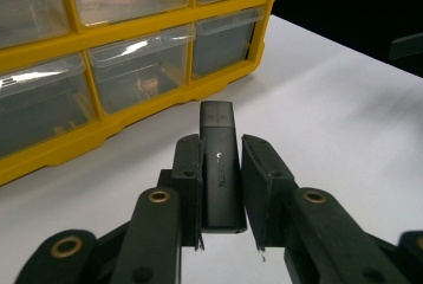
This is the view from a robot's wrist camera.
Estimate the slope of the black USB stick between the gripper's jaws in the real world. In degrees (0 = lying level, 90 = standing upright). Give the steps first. Ends: upper (217,100); lower (224,233)
Axis, lower to upper (right, down, forward): (-0.02, -0.79, 0.62)
Up: (0.12, -0.69, -0.72)
Result: 6°
